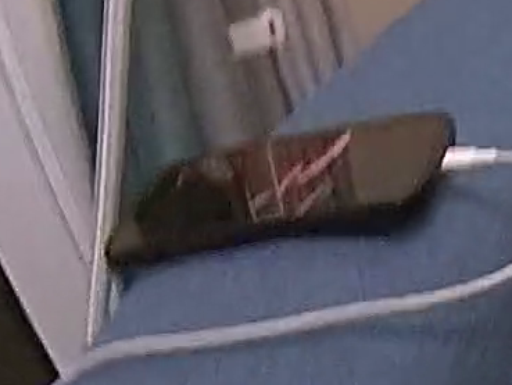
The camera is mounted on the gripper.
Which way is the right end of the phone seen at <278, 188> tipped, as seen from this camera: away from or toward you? Toward me.
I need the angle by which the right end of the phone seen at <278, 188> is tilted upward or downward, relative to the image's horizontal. Upward by 12°.
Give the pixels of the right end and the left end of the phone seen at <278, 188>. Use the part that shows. <457, 154> and <103, 232>
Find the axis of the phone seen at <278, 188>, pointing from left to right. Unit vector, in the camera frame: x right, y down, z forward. (0.91, -0.14, -0.39)
